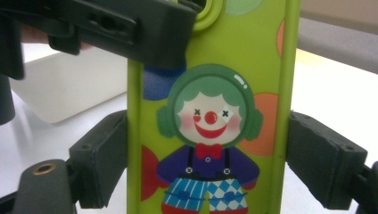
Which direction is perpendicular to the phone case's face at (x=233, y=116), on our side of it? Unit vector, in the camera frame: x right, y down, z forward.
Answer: [-0.02, 0.09, -1.00]
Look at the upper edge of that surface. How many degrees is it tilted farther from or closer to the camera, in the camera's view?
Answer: Closer to the camera by 8 degrees.
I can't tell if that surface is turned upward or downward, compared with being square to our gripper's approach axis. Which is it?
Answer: Upward.
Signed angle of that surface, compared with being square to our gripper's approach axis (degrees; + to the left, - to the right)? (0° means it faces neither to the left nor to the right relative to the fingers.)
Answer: 2
